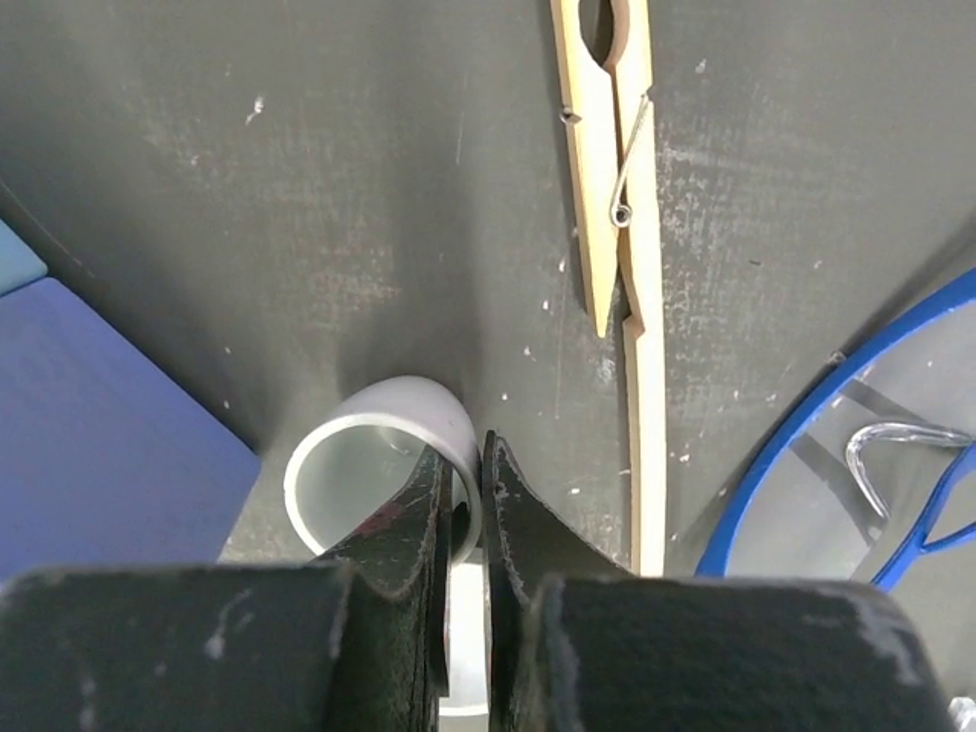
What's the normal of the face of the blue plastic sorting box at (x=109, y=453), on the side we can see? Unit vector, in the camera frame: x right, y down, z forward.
[0.81, -0.54, -0.22]
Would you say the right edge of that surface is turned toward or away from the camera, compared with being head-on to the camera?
away from the camera
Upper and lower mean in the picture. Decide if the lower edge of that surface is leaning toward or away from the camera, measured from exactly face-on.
toward the camera
